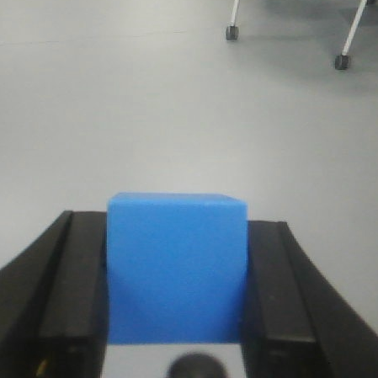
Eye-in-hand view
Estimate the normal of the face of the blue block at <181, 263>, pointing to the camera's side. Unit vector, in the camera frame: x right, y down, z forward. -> x=0.07, y=0.31, z=-0.95
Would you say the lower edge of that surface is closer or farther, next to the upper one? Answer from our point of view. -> farther
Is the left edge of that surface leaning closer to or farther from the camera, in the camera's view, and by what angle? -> closer to the camera by 3°
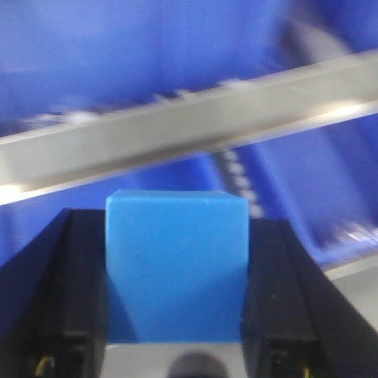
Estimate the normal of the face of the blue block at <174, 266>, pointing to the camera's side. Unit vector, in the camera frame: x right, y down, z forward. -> x=0.11, y=0.10, z=-0.99
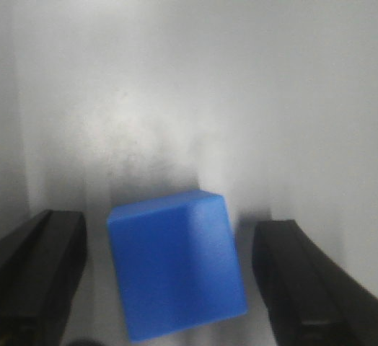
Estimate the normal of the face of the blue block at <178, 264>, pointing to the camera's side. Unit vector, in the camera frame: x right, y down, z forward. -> x=0.18, y=-0.03, z=-0.98
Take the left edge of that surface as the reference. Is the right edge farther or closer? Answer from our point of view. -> farther
